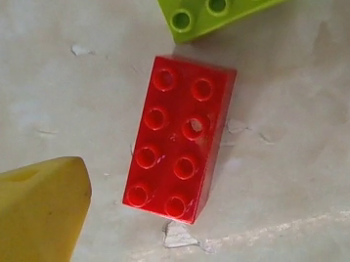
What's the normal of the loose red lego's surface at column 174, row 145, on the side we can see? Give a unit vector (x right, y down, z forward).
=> (-0.30, 0.22, -0.93)
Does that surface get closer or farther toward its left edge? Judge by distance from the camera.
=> farther
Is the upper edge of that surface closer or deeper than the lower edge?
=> closer
